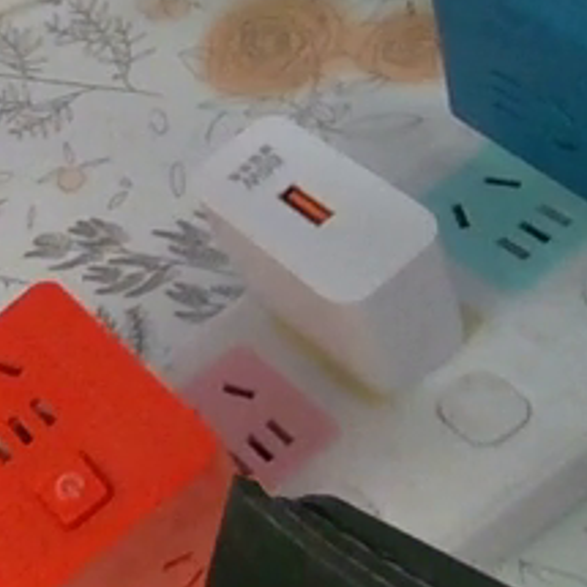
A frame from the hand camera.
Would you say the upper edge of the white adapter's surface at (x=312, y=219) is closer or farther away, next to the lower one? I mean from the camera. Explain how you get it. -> Normal (right, down, forward): (-0.19, -0.44, -0.88)
Result: farther away
